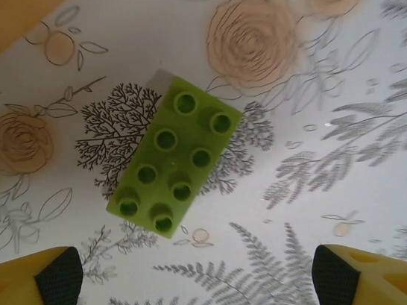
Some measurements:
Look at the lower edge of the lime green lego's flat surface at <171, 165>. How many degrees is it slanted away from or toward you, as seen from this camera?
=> 17° away from me
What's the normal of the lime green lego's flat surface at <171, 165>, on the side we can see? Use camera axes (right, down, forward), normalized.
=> x=0.11, y=0.24, z=-0.96
